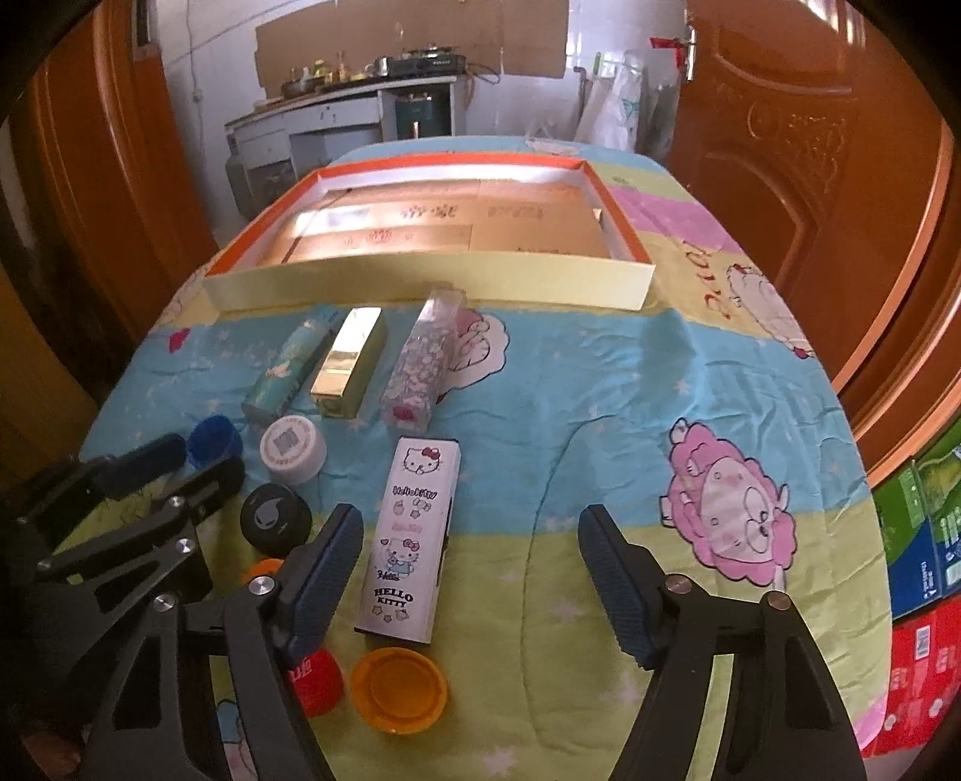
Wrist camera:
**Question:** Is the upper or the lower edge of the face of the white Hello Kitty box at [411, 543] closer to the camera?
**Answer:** The lower edge.

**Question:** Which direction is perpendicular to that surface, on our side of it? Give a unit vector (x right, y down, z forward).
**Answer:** [-0.05, -0.64, -0.77]

